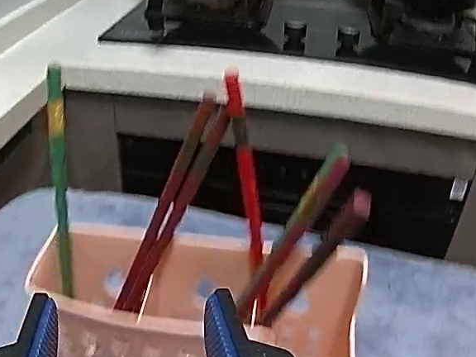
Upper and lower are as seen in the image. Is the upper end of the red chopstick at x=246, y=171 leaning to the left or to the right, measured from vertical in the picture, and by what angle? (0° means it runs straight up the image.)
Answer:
8° to the left
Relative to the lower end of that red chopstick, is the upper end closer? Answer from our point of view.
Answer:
yes
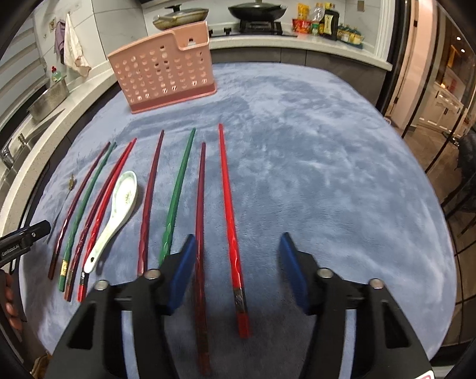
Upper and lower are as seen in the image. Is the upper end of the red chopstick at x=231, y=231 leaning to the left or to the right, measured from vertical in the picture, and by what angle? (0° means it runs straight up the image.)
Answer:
7° to the left
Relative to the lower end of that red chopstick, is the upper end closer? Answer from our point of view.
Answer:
no
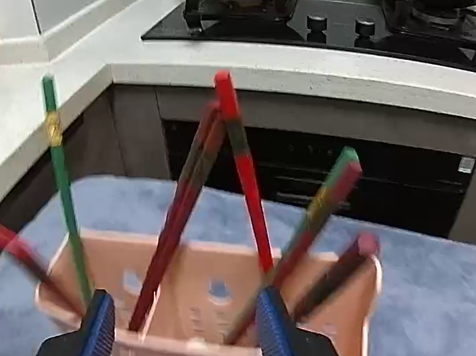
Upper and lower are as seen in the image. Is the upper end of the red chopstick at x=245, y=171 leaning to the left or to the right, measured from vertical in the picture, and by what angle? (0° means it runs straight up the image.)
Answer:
14° to the left
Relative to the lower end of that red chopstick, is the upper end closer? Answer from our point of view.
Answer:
yes
